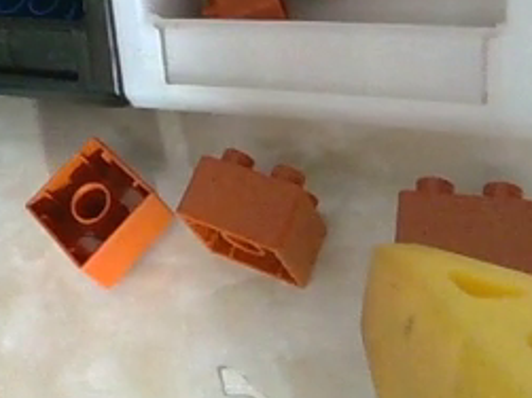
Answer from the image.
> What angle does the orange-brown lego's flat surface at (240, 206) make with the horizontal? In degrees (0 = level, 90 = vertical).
1°.
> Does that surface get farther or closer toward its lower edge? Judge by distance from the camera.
Closer.
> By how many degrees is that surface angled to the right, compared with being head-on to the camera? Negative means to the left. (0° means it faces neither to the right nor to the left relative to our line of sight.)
-17
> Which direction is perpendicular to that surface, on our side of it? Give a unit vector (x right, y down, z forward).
x=-0.24, y=-0.38, z=-0.89
